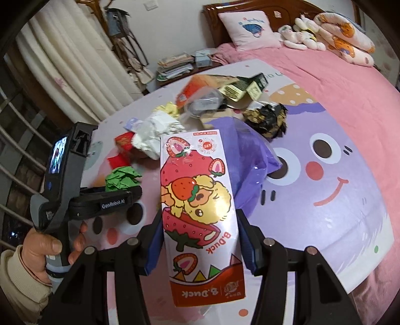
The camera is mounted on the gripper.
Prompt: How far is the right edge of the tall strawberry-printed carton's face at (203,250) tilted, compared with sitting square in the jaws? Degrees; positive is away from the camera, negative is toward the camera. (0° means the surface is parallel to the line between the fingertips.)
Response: -1

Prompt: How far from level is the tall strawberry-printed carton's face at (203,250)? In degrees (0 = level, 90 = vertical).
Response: 16 degrees.

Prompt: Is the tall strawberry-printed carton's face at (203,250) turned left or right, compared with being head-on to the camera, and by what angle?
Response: 0 degrees.

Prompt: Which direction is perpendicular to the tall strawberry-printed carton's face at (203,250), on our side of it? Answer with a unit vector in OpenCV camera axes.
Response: [-0.01, -0.51, -0.86]

